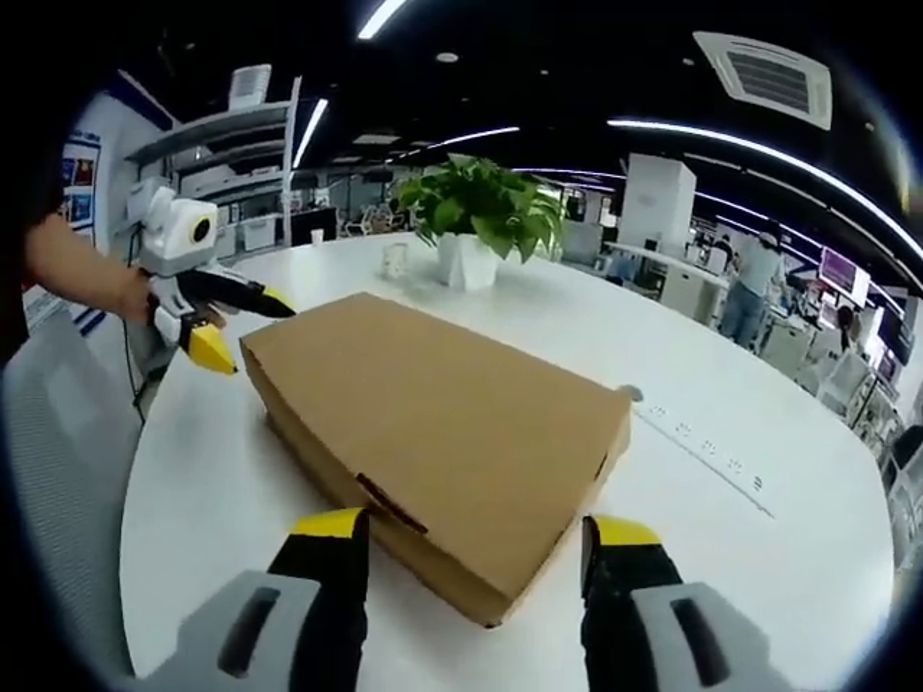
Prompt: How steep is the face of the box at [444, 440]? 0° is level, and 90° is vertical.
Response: 4 degrees

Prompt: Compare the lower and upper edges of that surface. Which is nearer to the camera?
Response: lower

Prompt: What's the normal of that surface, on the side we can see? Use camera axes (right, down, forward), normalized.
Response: x=-0.01, y=-0.88, z=-0.48

